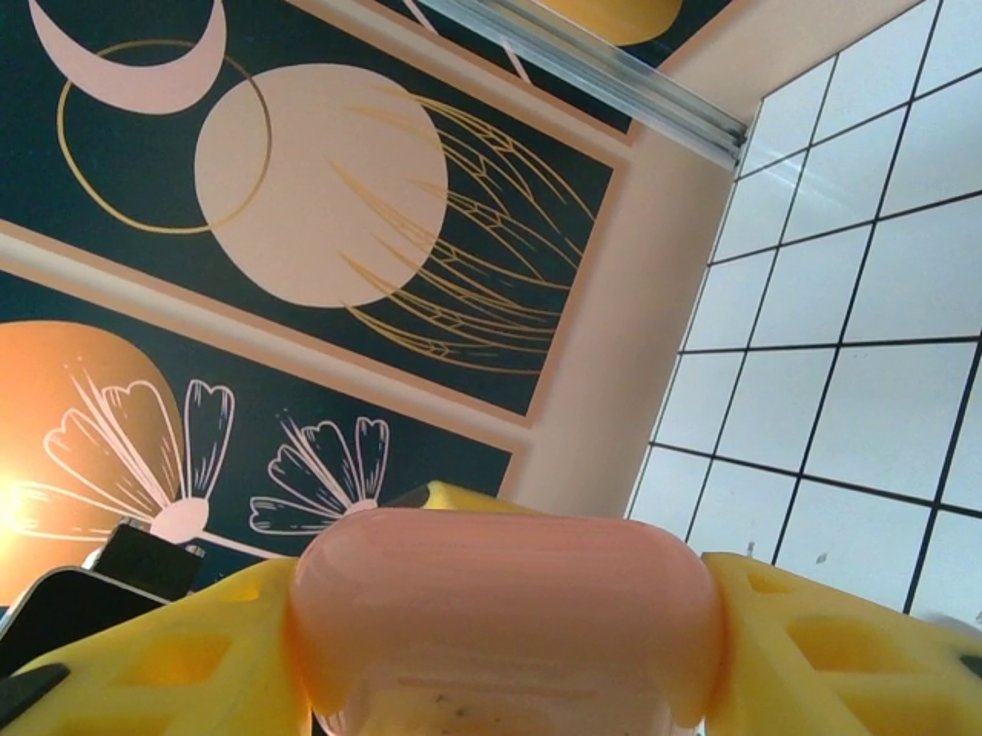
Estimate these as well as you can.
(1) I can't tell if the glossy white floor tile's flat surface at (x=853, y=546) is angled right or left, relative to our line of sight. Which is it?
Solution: left
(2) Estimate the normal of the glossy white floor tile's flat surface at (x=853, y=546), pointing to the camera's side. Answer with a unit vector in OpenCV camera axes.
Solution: (-0.90, -0.35, -0.26)
